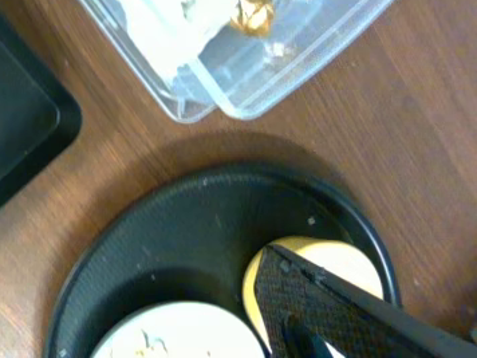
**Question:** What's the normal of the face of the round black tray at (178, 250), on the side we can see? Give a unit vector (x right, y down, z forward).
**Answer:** (0.55, 0.20, -0.81)

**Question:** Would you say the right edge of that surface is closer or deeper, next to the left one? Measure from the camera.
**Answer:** Deeper.

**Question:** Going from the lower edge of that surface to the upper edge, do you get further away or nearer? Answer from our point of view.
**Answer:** Nearer.

